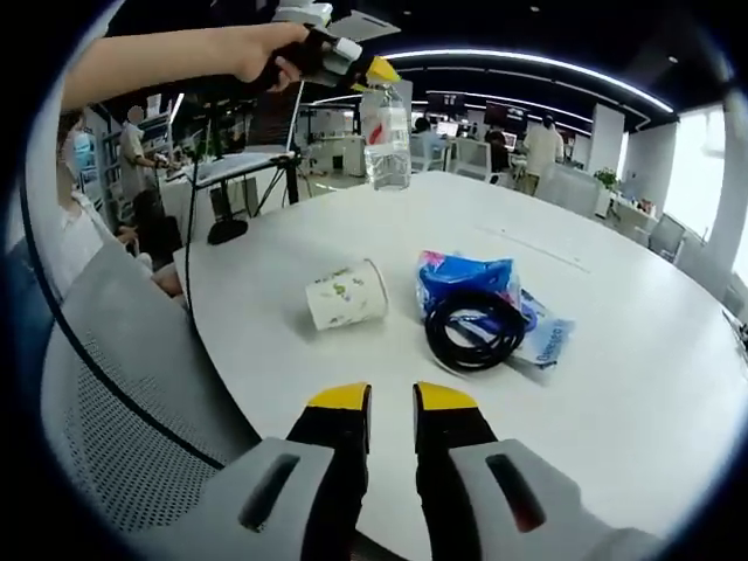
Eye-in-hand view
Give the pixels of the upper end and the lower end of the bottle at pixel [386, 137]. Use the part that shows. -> [380, 84] and [393, 190]
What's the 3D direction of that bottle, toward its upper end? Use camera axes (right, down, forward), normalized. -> (-0.14, -0.90, -0.42)
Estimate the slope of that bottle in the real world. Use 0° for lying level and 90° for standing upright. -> 77 deg
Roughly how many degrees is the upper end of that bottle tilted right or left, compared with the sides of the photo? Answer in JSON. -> {"direction": "left", "degrees": 7}
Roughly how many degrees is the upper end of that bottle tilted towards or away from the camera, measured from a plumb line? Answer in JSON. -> {"direction": "away", "degrees": 10}
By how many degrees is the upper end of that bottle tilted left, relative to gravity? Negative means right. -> 9
